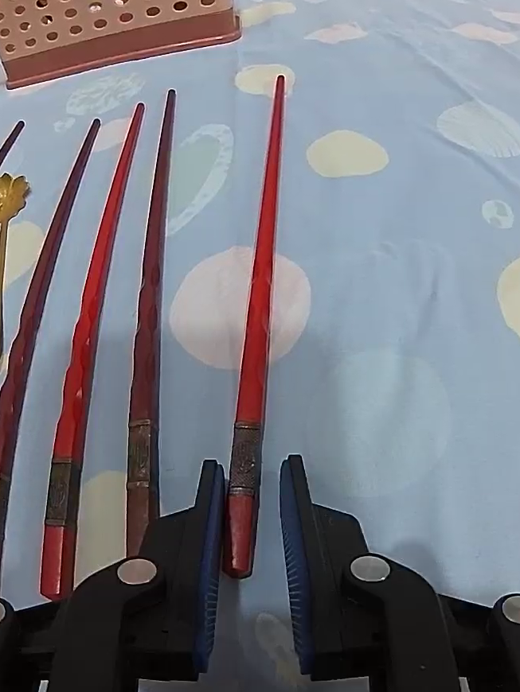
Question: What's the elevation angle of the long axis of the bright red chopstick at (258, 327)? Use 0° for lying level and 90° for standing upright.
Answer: 0°.

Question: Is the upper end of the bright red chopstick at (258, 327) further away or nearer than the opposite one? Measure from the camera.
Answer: Further away.

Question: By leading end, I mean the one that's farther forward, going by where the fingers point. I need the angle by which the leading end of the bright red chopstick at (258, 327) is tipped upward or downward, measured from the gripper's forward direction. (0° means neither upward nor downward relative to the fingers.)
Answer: Up by 43°.

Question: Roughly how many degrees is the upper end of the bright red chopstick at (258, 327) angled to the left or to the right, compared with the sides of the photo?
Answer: Right by 5°.

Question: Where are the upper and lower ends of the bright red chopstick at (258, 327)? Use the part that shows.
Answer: (280, 76) and (235, 579)

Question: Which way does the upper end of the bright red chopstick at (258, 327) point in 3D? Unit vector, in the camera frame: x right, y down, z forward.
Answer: [0.07, -0.83, 0.55]

